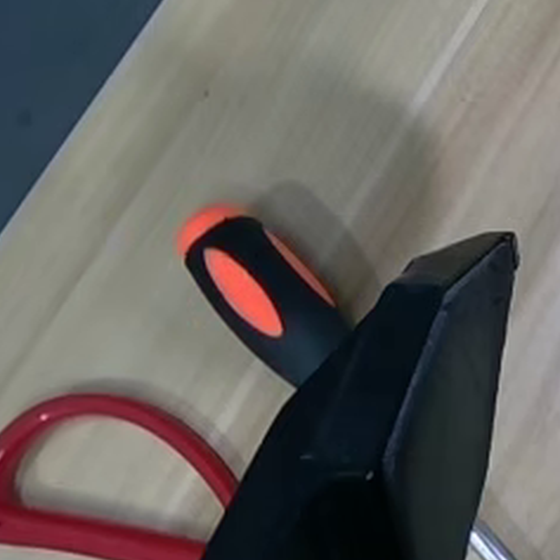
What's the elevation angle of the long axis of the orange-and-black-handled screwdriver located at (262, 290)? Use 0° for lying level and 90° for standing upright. 7 degrees
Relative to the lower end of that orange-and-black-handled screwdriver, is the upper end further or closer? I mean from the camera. Further
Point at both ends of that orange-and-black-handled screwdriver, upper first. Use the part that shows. (196, 213) and (326, 364)
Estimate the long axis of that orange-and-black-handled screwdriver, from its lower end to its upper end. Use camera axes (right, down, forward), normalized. (-0.57, -0.72, 0.39)
